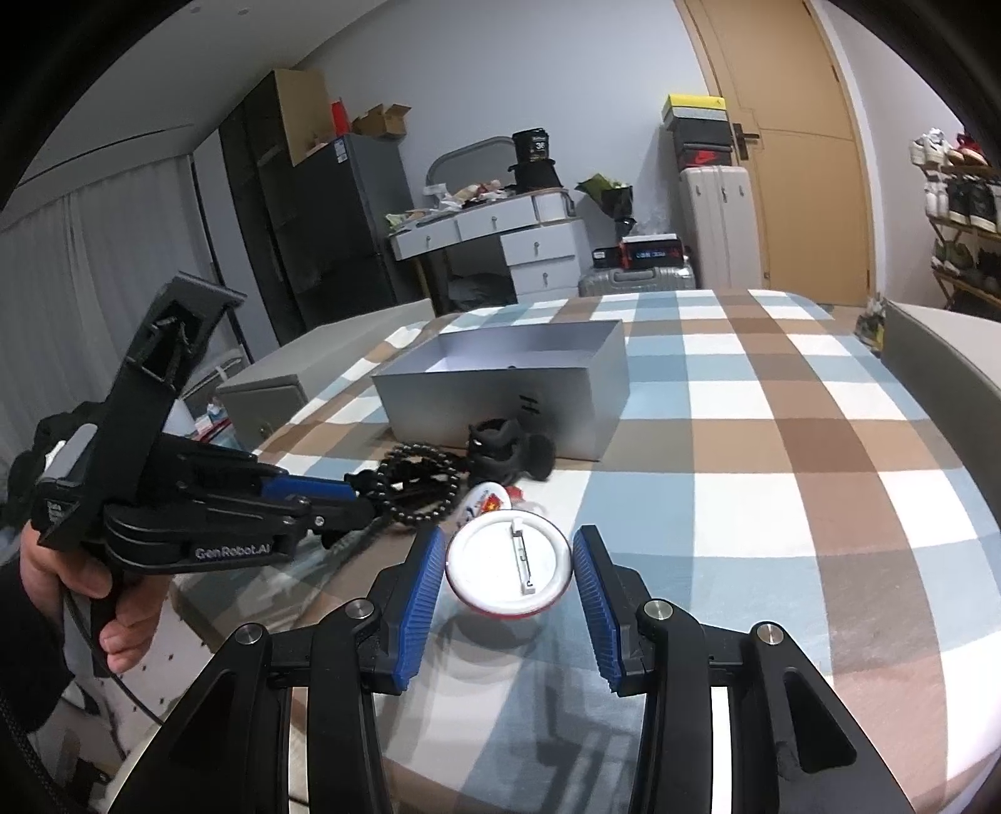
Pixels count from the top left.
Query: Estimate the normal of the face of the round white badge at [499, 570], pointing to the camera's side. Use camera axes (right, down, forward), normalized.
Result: [0.01, -0.71, -0.70]
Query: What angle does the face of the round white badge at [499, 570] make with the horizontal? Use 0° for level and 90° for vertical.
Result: 23°
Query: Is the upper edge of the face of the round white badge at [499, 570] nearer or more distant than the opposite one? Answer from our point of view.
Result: more distant
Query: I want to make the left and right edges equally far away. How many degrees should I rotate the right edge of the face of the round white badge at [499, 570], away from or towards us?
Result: 0°
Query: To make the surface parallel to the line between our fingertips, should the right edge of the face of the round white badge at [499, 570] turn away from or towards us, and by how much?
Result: turn it 1° towards us
